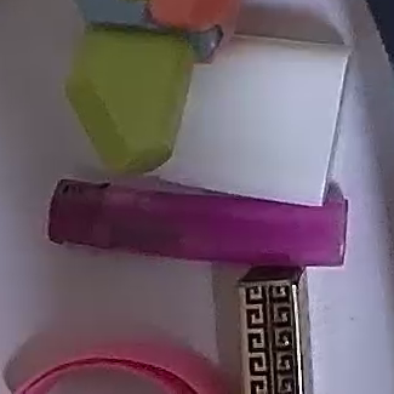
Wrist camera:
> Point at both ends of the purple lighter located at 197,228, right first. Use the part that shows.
345,237 and 49,205
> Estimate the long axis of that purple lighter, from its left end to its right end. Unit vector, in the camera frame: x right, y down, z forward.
(0.96, 0.12, -0.27)
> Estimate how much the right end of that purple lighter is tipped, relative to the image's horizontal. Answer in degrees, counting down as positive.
6
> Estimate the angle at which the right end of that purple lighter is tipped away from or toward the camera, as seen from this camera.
16° toward.
